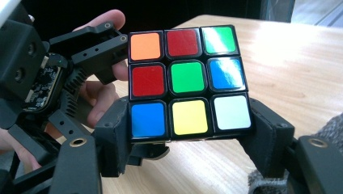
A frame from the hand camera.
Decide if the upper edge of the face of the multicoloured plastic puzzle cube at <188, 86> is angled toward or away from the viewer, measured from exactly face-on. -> away from the viewer
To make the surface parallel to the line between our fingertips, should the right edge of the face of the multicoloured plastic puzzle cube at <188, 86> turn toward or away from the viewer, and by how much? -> turn it away from the viewer by 1°
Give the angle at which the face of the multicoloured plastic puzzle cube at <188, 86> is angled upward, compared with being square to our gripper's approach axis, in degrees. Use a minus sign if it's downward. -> 34
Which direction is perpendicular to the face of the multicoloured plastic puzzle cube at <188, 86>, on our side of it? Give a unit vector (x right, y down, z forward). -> (0.00, -0.27, -0.96)
